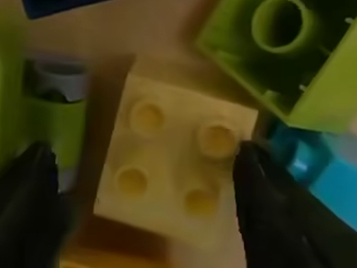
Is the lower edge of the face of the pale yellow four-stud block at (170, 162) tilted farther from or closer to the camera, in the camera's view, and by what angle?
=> 27 degrees farther
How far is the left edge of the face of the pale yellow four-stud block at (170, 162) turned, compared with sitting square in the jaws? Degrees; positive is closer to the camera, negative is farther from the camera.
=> -10
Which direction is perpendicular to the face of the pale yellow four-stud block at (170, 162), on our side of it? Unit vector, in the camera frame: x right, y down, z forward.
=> (-0.10, 0.39, -0.92)
